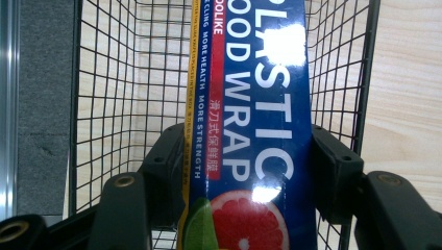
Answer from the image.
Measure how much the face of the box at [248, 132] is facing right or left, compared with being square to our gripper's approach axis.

5 degrees right

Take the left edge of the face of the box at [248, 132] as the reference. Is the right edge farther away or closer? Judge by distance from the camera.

farther away

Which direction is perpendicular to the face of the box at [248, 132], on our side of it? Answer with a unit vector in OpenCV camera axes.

[0.07, -0.16, -0.98]

